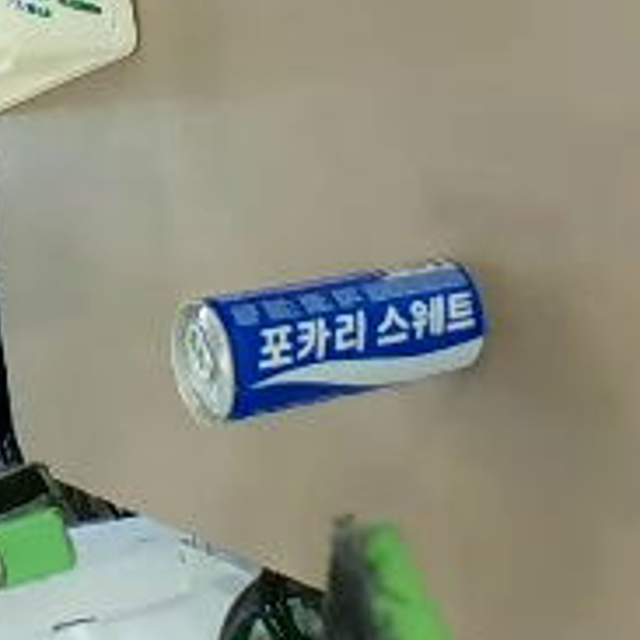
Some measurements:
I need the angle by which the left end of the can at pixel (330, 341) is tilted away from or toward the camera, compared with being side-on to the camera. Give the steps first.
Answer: Ends: left (174, 372); right (486, 309)
Axis, right to left (right, down, forward): x=-0.89, y=0.17, z=-0.43
Result: 26 degrees toward.
